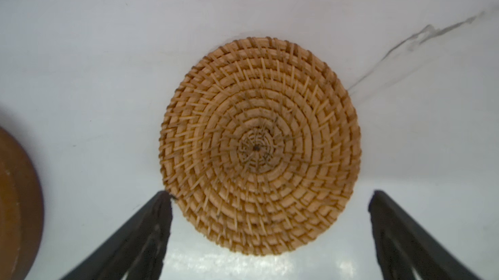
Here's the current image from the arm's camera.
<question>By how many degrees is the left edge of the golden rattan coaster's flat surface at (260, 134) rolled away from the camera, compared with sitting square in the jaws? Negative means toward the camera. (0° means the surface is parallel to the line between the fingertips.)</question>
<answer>1</answer>
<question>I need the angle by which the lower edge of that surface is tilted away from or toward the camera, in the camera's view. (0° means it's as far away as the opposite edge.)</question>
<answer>Away from the camera by 11°.</answer>
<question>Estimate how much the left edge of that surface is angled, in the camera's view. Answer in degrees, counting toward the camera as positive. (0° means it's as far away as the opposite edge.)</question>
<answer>-4</answer>
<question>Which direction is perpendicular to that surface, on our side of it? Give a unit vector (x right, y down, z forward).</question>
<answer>(-0.11, 0.21, -0.97)</answer>
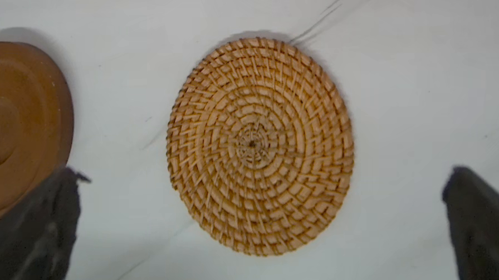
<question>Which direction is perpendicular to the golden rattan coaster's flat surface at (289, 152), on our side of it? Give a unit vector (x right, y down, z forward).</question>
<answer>(-0.23, 0.18, -0.95)</answer>
